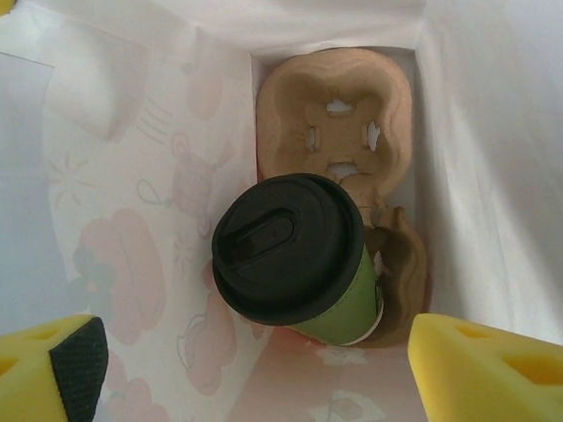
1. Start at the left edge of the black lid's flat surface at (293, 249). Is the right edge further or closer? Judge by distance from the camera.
Closer
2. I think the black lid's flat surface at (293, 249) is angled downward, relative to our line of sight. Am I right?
No
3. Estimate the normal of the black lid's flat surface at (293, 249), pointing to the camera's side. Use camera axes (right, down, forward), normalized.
x=-0.34, y=-0.26, z=-0.91
